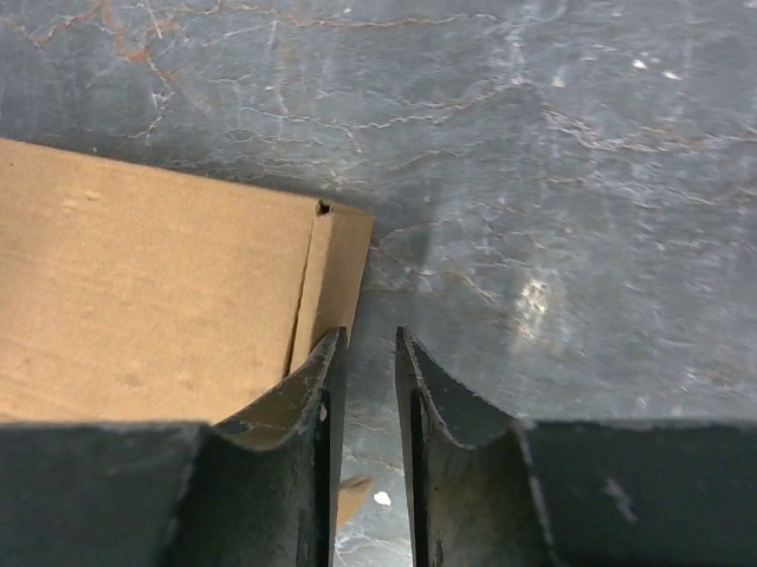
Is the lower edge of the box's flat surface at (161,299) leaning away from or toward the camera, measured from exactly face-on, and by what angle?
7° away from the camera
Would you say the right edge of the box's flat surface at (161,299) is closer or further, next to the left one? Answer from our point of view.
closer
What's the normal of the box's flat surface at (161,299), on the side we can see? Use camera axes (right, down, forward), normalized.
(-0.19, 0.07, -0.98)
